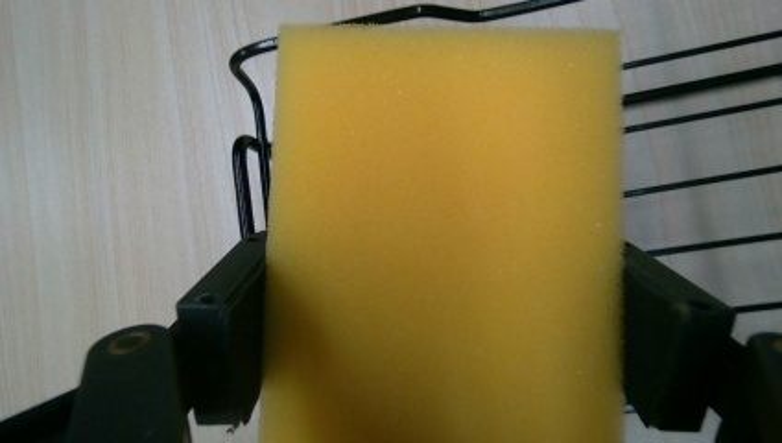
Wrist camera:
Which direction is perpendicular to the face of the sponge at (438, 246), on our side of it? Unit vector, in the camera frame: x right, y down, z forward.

x=-0.02, y=0.00, z=-1.00

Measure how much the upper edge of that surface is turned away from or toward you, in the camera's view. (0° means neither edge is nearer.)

Toward me by 3°

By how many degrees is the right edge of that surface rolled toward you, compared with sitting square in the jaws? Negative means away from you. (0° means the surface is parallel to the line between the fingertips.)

2

